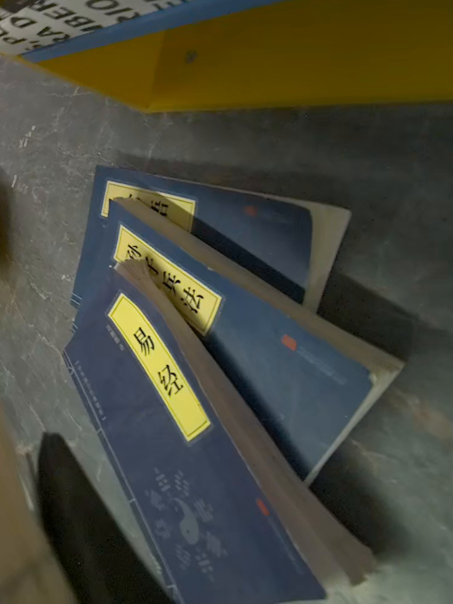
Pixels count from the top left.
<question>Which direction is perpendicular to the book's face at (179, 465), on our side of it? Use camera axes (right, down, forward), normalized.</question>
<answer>[-0.61, 0.17, -0.77]</answer>
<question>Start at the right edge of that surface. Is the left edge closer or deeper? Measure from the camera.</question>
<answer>deeper</answer>
